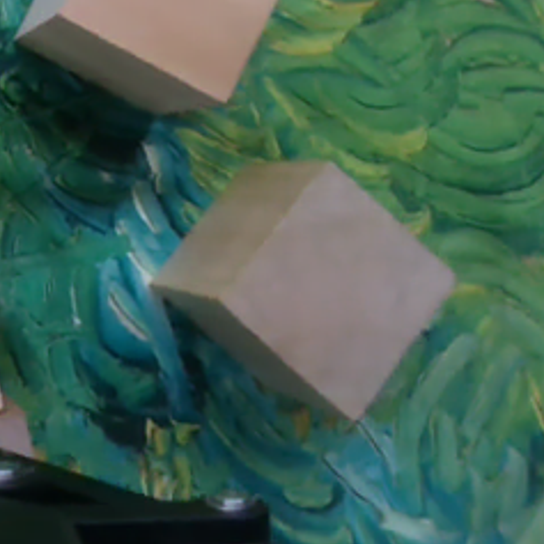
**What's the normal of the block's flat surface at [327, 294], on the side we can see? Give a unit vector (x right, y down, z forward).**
(0.45, 0.05, -0.89)

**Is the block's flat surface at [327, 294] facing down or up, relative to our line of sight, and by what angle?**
down by 4°

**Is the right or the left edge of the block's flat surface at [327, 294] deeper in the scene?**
right

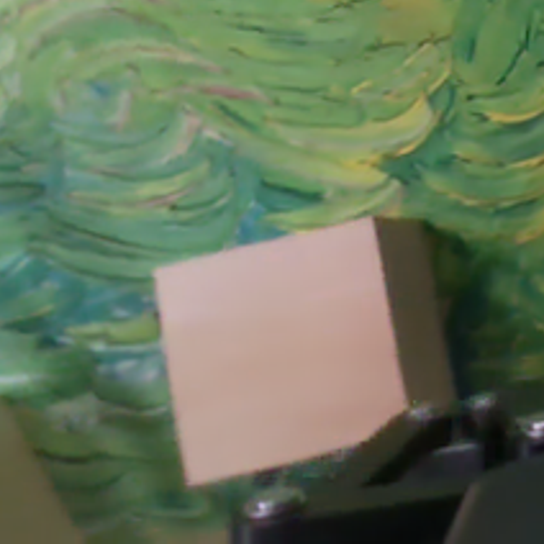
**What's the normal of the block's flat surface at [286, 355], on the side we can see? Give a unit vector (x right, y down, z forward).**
(-0.35, 0.02, -0.94)

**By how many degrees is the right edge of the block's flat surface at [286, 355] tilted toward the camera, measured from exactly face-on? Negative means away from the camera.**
20

